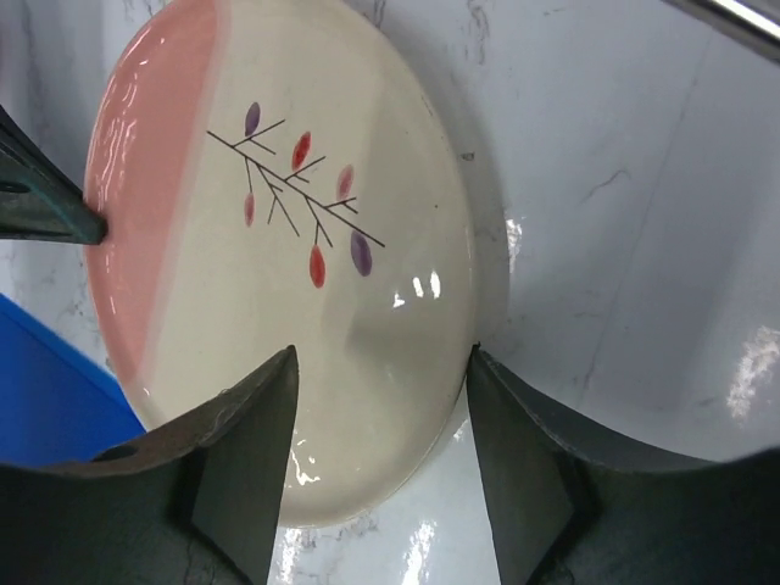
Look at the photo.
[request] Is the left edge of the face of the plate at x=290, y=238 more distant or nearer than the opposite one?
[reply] more distant
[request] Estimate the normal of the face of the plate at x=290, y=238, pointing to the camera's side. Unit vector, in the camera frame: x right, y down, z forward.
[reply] [-0.52, 0.14, -0.84]
